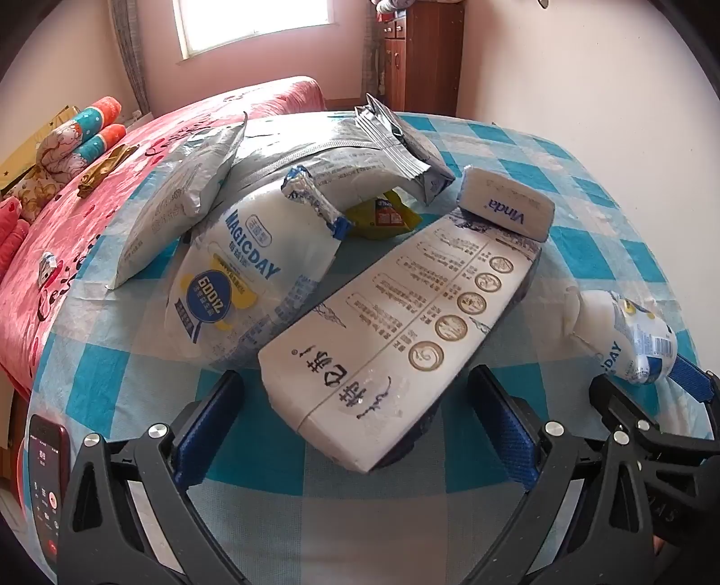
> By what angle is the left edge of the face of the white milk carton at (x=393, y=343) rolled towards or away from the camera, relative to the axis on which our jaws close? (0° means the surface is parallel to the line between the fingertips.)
5 degrees away from the camera
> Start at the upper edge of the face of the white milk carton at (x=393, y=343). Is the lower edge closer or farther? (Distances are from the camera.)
Closer
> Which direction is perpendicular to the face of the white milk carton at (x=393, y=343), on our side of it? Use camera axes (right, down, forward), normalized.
(-0.07, -0.66, -0.75)
